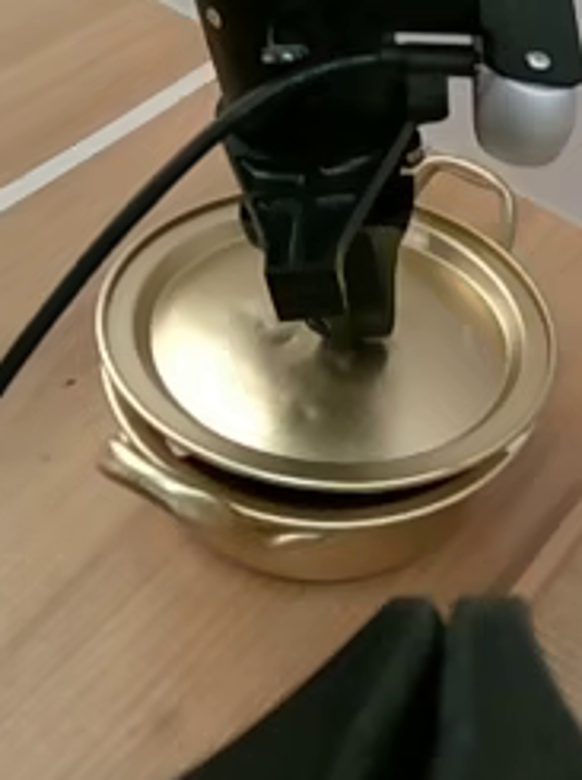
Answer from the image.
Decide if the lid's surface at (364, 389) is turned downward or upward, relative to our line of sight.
up
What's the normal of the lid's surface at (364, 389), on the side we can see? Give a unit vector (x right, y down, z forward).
(0.04, -0.68, -0.73)
